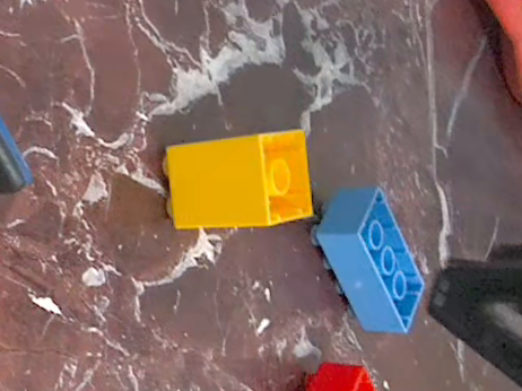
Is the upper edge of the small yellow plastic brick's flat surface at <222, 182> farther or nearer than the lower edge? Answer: Nearer
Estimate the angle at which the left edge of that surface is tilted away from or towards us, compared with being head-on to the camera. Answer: Away from us by 25°
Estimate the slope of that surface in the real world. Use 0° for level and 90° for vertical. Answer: 86°
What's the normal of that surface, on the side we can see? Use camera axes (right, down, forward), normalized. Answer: (-0.39, 0.18, -0.90)
